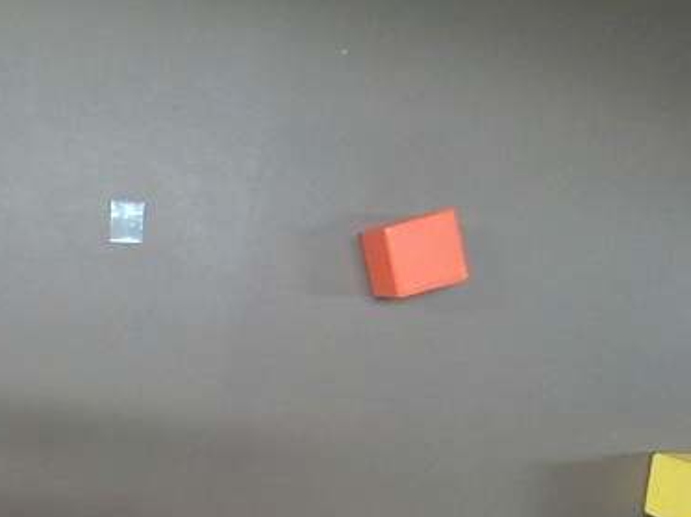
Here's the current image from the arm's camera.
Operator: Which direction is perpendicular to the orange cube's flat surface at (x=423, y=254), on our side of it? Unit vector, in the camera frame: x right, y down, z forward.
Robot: (0.35, -0.03, -0.94)
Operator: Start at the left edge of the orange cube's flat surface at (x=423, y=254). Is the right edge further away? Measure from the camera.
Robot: Yes
